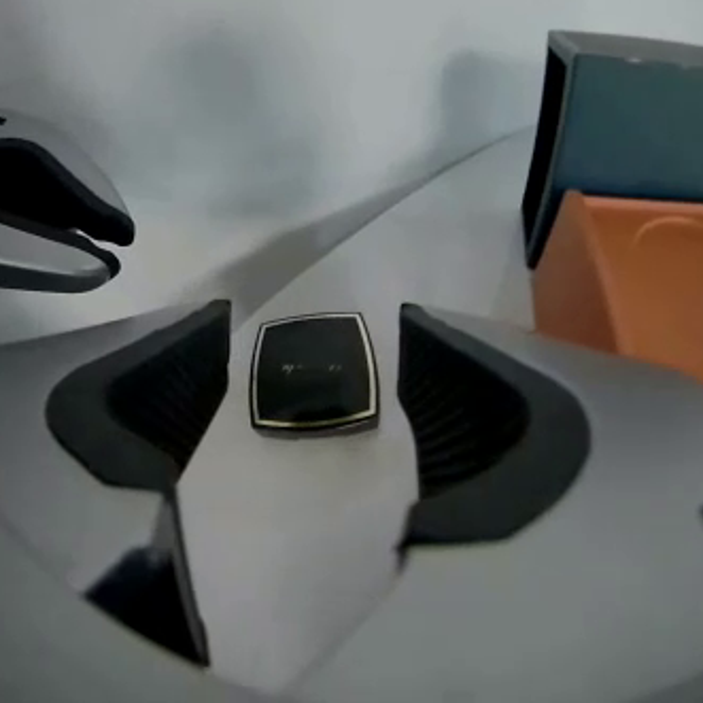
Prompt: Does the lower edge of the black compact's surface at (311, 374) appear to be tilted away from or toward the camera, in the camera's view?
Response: Toward the camera.

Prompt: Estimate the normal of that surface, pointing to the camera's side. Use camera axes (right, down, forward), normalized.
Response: (-0.06, -0.45, -0.89)

